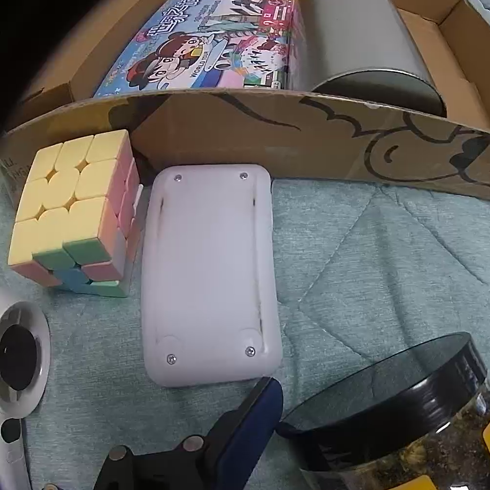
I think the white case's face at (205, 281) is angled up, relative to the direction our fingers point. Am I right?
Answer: Yes.
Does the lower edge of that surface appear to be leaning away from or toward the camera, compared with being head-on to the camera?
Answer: Toward the camera.
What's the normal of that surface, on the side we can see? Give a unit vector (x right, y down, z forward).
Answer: (0.02, -0.38, -0.92)
